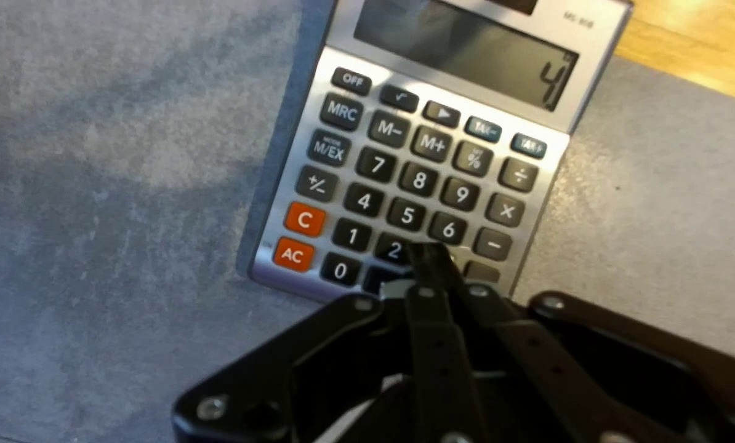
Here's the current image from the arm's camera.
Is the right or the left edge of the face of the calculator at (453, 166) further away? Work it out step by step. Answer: Normal (right, down, forward): x=0.12, y=0.09, z=-0.99
Result: right
